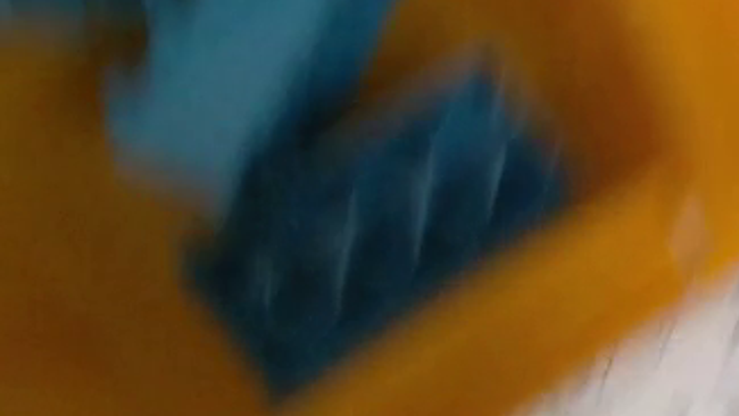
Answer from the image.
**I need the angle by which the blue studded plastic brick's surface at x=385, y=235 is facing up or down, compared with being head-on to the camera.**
up by 8 deg

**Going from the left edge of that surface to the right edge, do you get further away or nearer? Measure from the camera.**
nearer

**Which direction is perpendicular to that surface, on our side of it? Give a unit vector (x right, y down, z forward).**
(-0.19, -0.17, -0.97)

